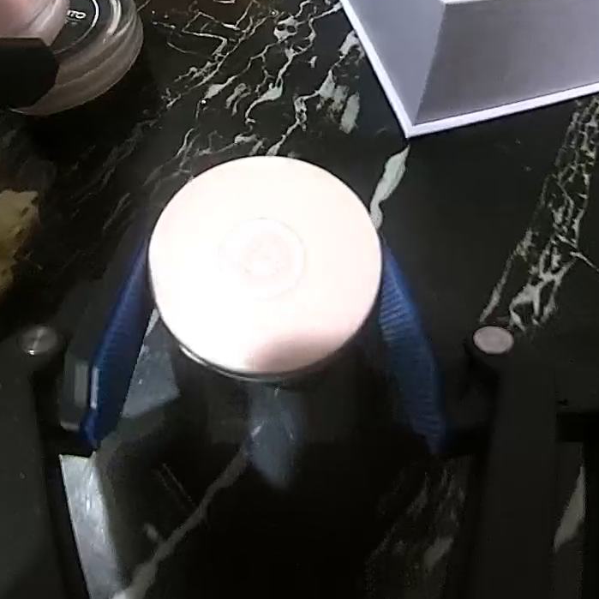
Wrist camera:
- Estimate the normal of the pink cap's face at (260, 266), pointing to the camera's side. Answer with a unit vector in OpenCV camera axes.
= [0.03, -0.31, -0.95]
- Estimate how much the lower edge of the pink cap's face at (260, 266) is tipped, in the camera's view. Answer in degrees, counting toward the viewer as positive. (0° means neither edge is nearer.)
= 21
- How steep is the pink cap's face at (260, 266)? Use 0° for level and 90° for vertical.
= 1 deg
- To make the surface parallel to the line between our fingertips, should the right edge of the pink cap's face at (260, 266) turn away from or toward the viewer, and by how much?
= turn it 2 deg away from the viewer
